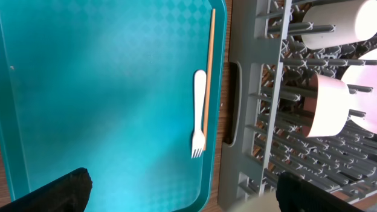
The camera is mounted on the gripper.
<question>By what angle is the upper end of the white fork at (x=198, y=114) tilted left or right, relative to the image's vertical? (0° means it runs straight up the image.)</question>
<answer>Right by 2°</answer>
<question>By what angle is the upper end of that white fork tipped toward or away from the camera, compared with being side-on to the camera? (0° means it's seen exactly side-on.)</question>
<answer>Toward by 19°</answer>
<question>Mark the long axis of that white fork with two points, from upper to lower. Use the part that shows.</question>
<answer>(x=200, y=70) and (x=197, y=158)</answer>
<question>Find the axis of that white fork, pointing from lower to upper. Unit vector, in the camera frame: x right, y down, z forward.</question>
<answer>(0.01, -0.96, -0.28)</answer>
